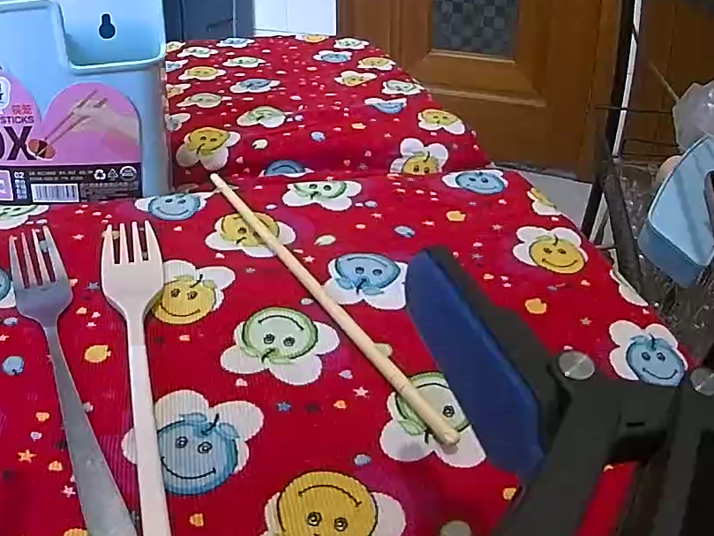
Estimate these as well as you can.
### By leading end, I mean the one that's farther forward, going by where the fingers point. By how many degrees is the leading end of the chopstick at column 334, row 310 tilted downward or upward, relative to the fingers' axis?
3° upward

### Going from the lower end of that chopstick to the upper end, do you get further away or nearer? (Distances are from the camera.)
Further away

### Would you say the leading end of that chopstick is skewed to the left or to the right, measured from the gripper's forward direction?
To the left

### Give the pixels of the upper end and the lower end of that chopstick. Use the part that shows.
column 211, row 173 and column 456, row 443

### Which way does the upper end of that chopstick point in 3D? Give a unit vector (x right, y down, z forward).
x=-0.57, y=-0.53, z=0.63

